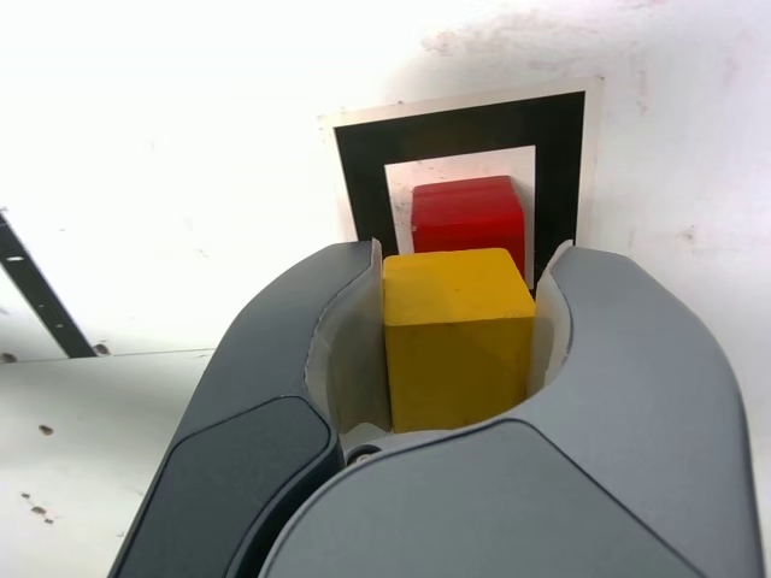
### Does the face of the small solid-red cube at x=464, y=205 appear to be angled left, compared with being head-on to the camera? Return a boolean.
true

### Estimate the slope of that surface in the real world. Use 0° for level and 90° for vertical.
89 deg

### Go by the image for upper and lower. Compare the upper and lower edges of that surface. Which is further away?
the upper edge

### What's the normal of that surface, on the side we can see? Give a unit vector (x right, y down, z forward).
x=-0.15, y=-0.83, z=-0.53

